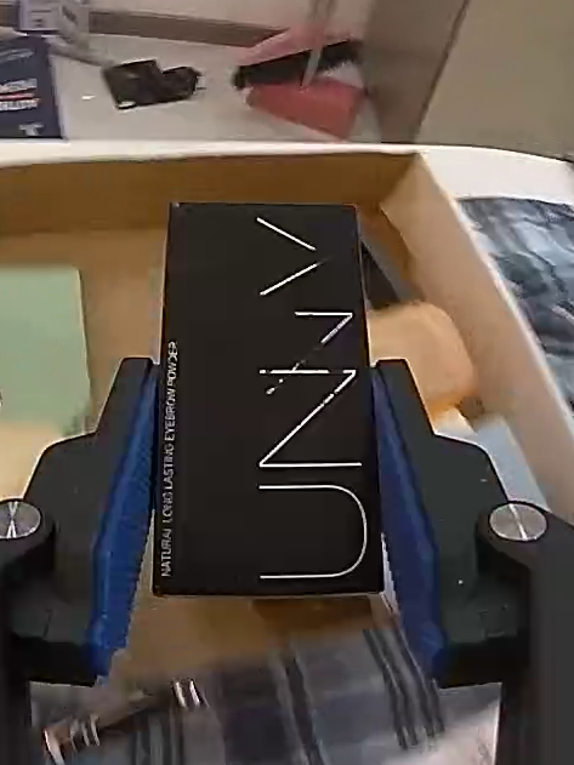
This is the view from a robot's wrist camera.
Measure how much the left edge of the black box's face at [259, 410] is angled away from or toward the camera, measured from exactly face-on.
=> 2 degrees away
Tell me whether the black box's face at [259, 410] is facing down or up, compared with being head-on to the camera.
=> up
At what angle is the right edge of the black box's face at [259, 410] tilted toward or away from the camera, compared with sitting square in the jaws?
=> 2 degrees toward
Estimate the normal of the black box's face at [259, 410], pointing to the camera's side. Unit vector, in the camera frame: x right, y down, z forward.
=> (0.00, -0.29, -0.96)
